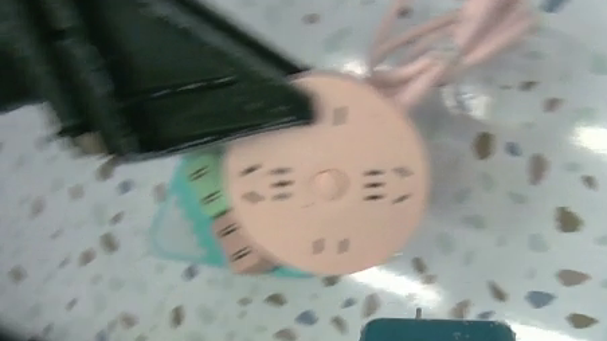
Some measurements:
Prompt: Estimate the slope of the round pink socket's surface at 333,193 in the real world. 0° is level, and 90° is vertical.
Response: 32 degrees

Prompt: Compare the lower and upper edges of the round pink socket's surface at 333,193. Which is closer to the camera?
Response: The upper edge

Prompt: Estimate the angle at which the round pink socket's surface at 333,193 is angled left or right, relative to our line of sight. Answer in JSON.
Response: {"direction": "left", "degrees": 2}

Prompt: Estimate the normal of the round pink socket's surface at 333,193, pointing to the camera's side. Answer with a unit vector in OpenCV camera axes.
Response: [-0.08, 0.21, -0.97]

